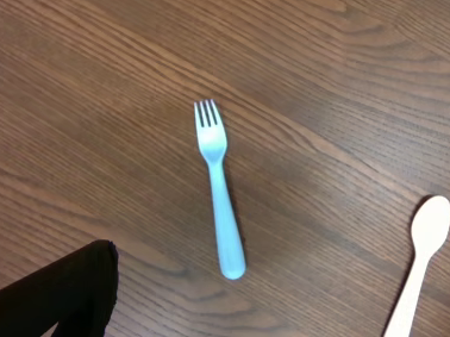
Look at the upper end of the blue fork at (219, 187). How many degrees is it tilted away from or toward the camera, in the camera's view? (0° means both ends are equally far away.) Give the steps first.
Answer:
Ends: upper (206, 100); lower (233, 279)
Axis, lower to upper (right, down, forward): (-0.16, -0.99, 0.01)
Result: 2 degrees toward the camera
